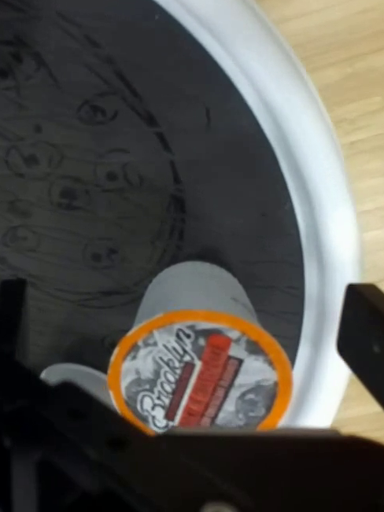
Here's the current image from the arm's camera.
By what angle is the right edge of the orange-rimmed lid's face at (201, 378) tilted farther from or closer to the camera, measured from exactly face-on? farther from the camera by 1°
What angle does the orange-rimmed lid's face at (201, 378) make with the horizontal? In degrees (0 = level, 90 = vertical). 5°
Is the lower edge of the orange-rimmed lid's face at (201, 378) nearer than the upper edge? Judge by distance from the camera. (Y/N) N
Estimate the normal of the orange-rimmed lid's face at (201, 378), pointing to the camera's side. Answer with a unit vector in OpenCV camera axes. (0.01, 0.45, -0.89)
